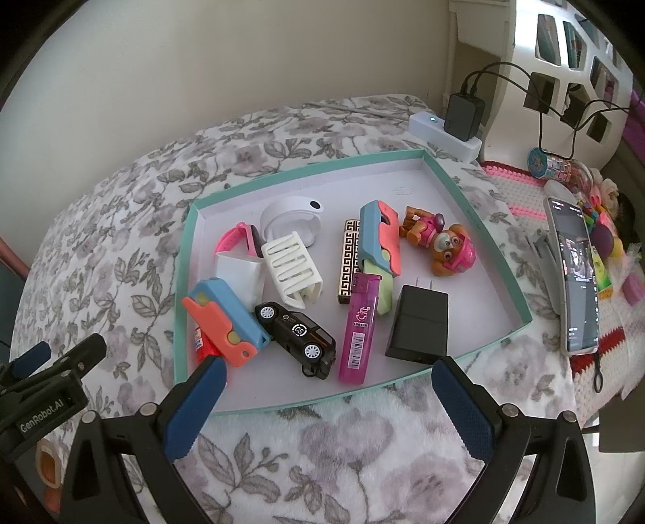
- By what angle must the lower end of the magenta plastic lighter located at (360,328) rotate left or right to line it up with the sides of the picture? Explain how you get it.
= Ends: lower (350,383); upper (368,273)
Result: Turn it 9 degrees right
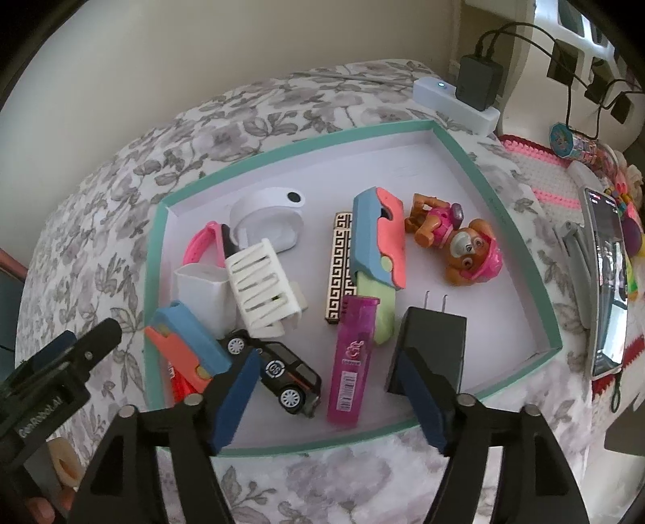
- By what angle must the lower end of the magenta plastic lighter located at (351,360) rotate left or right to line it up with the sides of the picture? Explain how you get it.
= Ends: lower (339,425); upper (362,295)
Result: Turn it 10 degrees right
